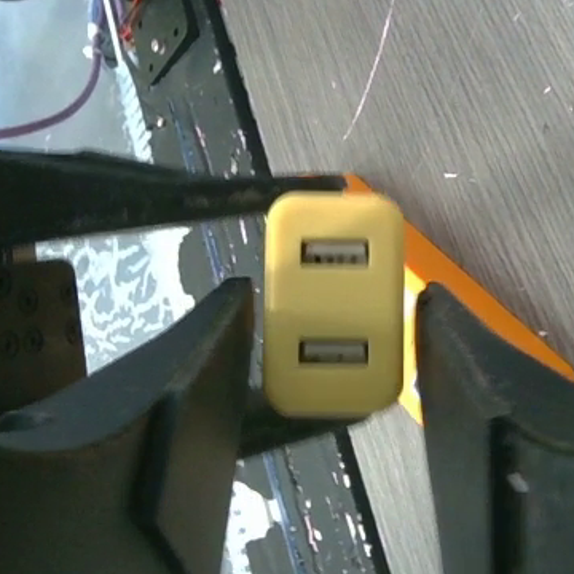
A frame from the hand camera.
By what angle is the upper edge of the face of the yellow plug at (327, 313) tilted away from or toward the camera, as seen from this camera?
3 degrees toward the camera.
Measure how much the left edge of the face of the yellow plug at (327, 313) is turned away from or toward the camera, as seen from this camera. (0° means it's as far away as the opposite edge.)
2 degrees away from the camera.
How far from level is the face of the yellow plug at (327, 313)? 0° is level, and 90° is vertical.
48 degrees.
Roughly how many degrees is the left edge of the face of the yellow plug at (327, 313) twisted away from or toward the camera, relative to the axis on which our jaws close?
0 degrees.
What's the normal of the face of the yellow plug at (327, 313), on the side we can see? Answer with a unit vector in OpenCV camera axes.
x=-0.09, y=0.02, z=-1.00
